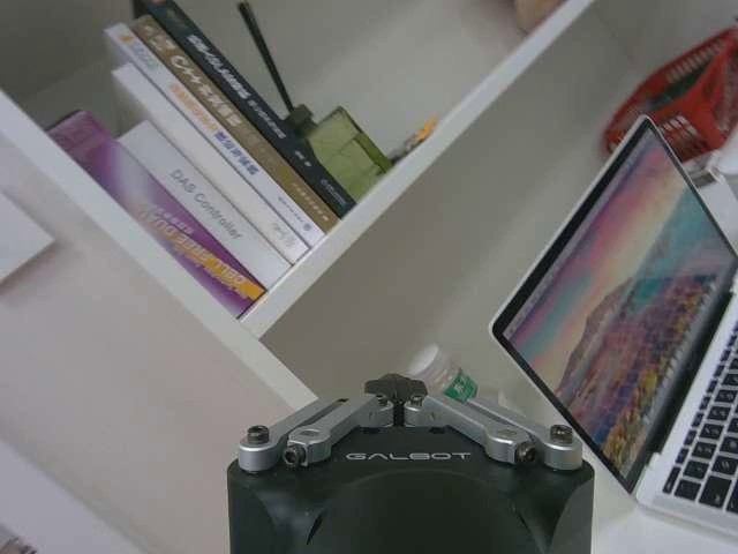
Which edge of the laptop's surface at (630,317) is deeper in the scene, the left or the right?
Right.
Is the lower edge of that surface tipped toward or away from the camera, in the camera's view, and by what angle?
6° toward.
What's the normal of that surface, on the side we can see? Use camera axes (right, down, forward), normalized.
[0.41, -0.12, -0.90]
